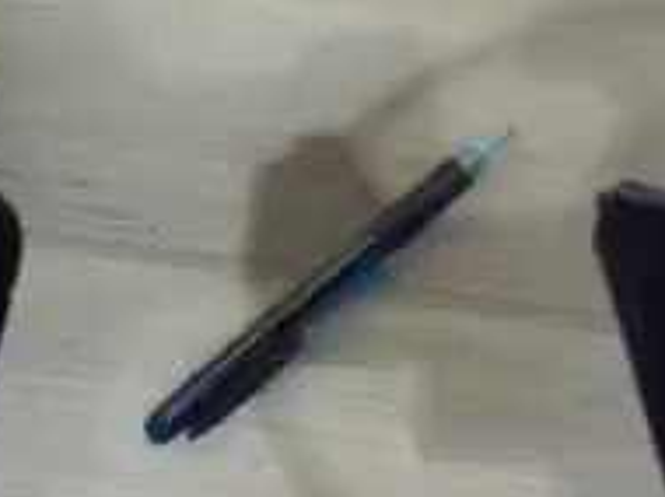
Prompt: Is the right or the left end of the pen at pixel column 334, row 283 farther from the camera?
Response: Left.

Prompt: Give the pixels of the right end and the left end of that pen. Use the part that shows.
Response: column 510, row 125 and column 154, row 445

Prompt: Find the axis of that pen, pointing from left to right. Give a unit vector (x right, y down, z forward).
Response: (0.73, -0.66, -0.14)

